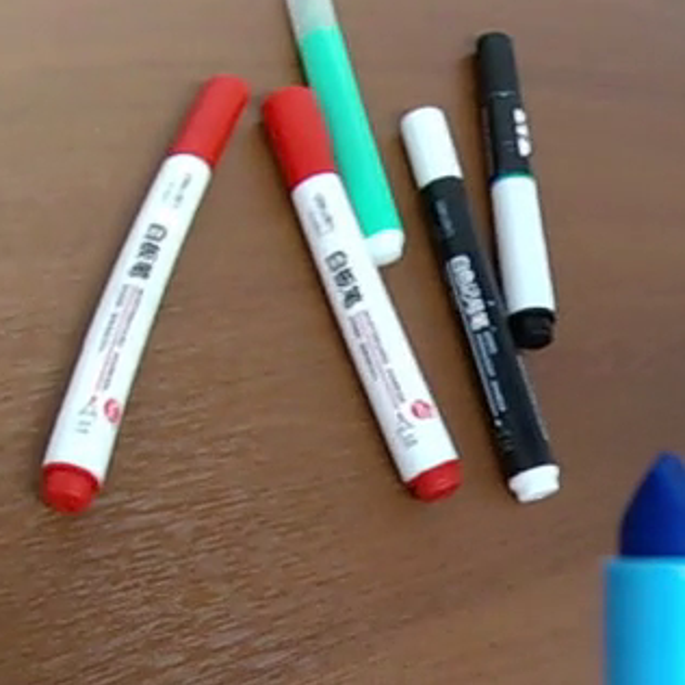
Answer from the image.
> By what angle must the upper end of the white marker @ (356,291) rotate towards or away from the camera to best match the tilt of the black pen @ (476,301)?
Turn it 4° away from the camera
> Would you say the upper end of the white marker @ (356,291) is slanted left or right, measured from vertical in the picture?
Left
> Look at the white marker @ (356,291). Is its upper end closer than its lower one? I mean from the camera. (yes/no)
No
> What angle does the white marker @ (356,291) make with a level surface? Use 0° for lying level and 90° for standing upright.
0°
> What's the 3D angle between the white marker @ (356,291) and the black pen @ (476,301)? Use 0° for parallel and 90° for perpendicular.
6°
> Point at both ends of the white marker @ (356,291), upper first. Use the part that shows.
(285,88) and (438,499)
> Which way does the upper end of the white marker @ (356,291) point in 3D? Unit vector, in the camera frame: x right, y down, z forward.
(-0.35, -0.88, 0.32)
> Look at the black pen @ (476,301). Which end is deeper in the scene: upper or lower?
Upper
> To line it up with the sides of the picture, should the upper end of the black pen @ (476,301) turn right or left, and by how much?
Turn it 18° right
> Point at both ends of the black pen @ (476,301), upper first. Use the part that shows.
(417,109) and (541,498)
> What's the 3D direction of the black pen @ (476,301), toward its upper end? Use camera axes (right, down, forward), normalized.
(-0.26, -0.89, 0.38)
